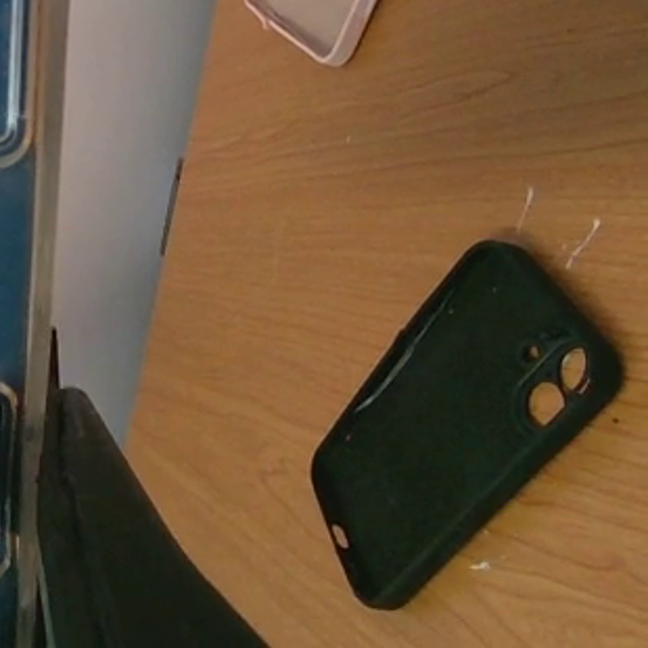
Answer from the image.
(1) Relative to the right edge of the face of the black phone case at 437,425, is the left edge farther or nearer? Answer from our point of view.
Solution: Farther.
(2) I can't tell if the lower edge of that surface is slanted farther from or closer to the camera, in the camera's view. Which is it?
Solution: Closer to the camera.
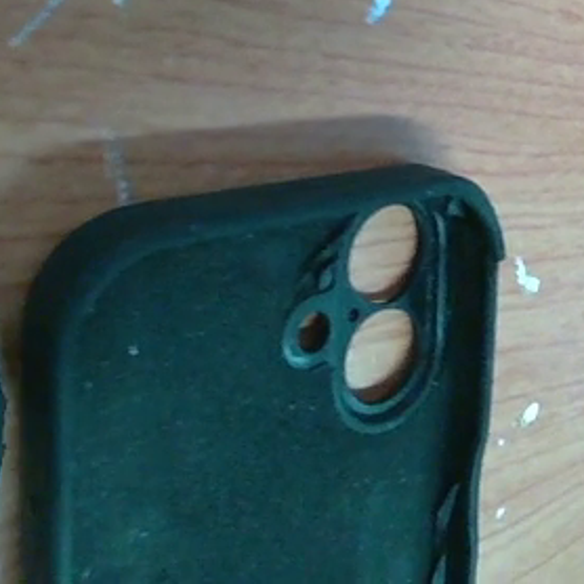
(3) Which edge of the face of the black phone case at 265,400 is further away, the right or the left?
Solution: The right edge.
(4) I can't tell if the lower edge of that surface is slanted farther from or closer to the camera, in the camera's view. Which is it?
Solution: Farther from the camera.
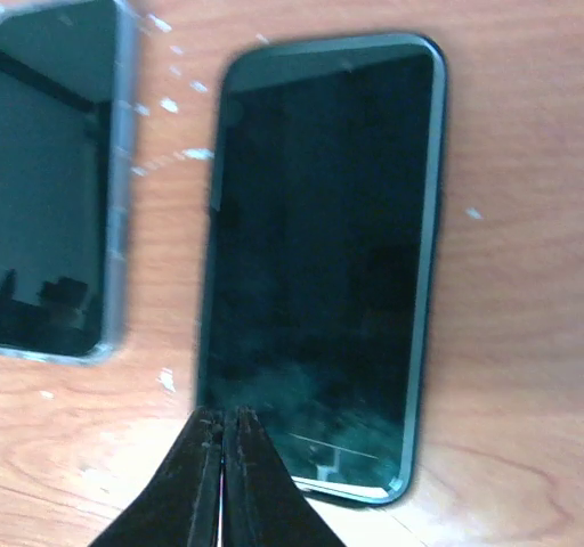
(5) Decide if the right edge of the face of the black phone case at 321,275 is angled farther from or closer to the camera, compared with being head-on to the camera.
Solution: Closer to the camera.
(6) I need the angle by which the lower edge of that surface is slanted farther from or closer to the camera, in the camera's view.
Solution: Closer to the camera by 1°.
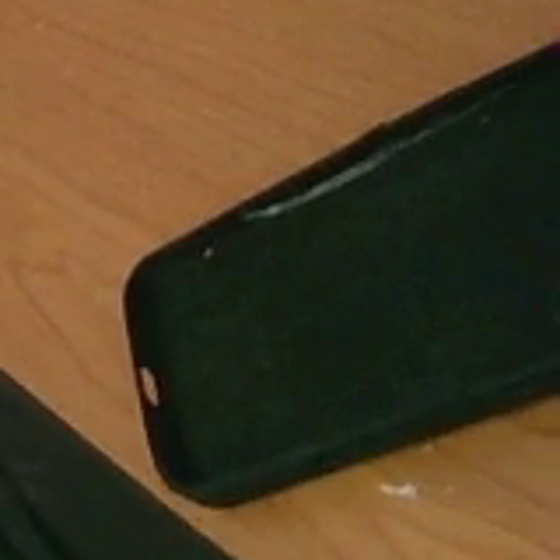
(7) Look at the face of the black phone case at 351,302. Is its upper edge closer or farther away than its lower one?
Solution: Farther away.
